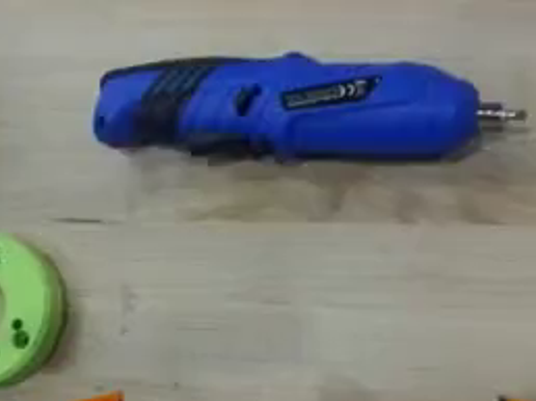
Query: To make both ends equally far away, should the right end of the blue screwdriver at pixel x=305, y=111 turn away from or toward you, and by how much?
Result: turn it away from me by 15°
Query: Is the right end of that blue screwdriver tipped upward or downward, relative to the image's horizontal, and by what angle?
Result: down by 3°
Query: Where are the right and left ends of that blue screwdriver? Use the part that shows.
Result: x=522, y=120 and x=91, y=101
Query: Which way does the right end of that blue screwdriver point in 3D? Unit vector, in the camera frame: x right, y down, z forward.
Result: x=0.96, y=0.07, z=-0.27
